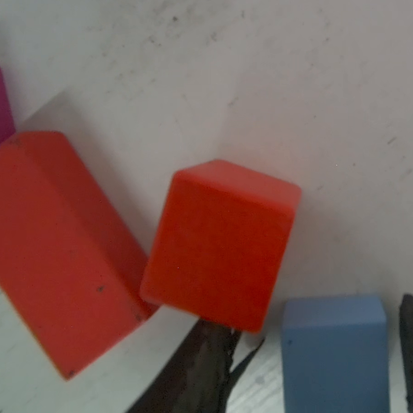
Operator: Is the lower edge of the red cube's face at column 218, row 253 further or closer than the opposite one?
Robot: Further
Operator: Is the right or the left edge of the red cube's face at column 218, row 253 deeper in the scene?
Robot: The left edge
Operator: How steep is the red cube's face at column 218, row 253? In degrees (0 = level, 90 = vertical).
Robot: 3°
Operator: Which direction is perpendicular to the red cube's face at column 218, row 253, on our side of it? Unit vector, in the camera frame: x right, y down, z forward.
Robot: (-0.27, 0.22, -0.94)
